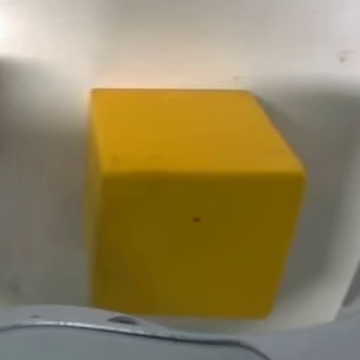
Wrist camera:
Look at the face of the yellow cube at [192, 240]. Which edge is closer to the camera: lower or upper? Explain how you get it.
Normal (right, down, forward): [0.20, 0.50, -0.85]
Result: the upper edge
